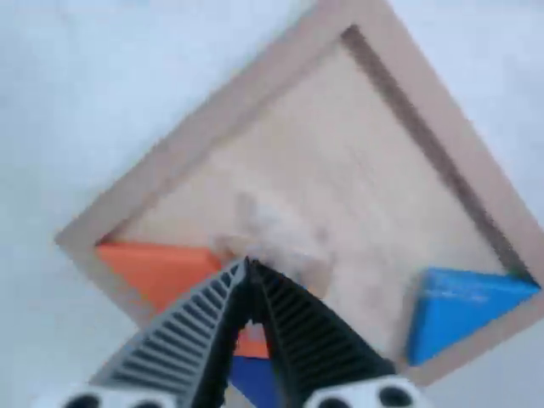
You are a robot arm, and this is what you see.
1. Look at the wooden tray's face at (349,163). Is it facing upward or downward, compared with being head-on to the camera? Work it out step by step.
Normal (right, down, forward): (-0.04, 0.29, -0.96)
Result: Down
